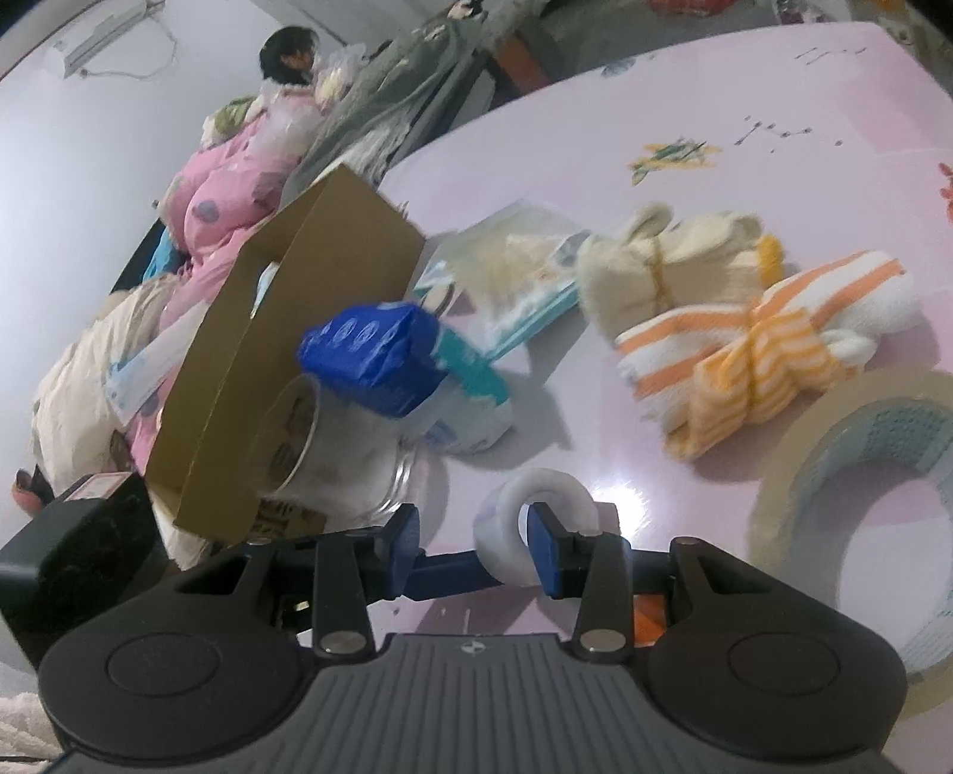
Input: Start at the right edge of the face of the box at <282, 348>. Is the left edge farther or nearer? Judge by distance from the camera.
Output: nearer
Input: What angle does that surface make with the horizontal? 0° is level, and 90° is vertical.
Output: 87 degrees
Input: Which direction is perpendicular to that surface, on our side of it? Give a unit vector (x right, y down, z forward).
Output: [0.79, -0.05, -0.61]
